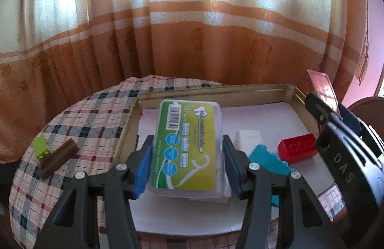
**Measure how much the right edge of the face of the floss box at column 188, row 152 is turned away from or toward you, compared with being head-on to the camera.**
1° away

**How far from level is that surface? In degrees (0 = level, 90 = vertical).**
17°

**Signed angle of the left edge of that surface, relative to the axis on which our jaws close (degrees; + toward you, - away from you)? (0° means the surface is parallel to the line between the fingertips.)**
0

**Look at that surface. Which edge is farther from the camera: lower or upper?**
upper

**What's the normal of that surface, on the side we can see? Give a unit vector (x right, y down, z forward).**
[0.03, -0.45, -0.89]

